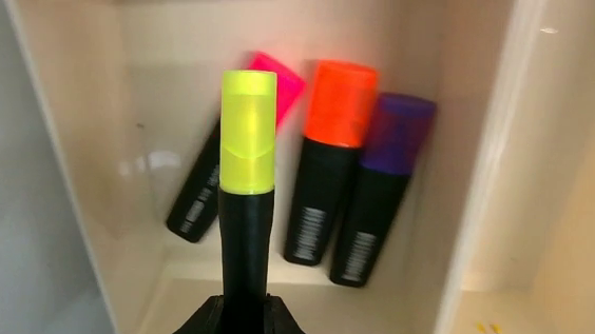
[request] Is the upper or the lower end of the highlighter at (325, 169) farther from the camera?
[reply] The lower end.
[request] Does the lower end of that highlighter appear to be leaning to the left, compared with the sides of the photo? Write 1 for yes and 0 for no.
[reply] 1
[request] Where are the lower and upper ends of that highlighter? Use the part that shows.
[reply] (301, 264) and (352, 63)
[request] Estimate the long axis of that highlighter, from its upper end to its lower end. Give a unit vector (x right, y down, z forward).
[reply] (-0.19, 0.91, 0.37)
